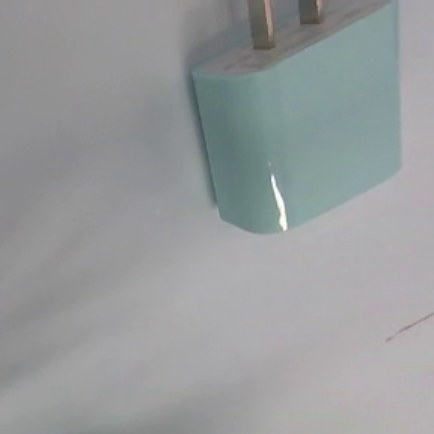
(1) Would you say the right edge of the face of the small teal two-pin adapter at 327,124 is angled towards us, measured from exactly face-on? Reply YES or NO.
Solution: NO
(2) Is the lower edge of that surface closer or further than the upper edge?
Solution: further
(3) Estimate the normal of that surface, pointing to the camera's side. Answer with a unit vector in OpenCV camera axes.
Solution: x=0.56, y=0.21, z=-0.80
